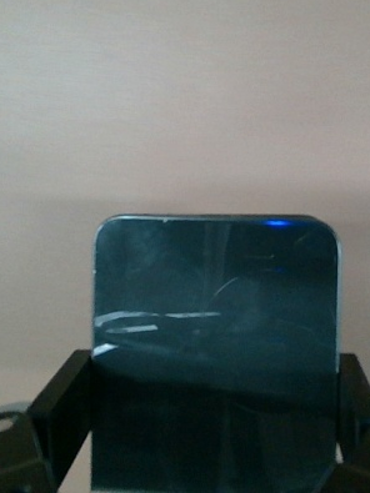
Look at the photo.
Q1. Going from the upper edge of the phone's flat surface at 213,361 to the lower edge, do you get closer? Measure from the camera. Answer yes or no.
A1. no

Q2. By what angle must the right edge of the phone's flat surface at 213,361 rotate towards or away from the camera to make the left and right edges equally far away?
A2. turn it away from the camera by 6 degrees

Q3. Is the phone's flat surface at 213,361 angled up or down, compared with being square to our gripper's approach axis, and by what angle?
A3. up by 8 degrees

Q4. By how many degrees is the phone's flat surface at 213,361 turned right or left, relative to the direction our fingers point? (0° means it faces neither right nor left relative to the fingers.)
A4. left by 2 degrees

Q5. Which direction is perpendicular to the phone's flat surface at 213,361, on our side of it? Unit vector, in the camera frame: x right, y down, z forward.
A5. (-0.16, 0.07, -0.98)

